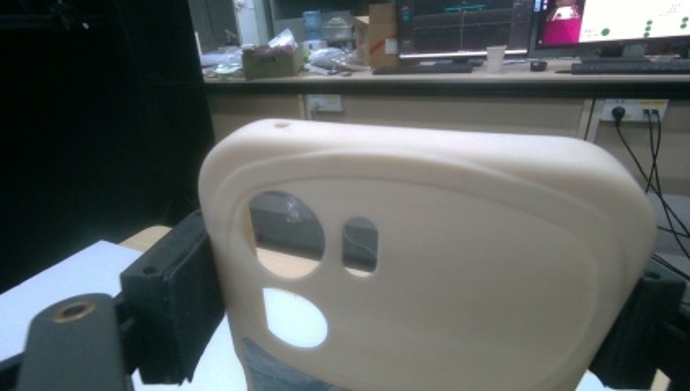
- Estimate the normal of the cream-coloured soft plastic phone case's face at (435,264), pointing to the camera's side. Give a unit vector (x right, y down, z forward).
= x=-0.24, y=0.35, z=-0.90
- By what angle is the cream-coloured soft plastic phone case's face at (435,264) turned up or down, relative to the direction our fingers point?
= down by 3 deg
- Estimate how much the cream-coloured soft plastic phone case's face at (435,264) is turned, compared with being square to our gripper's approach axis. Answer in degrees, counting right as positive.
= -14
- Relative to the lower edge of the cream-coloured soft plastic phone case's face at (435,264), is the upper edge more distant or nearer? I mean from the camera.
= nearer
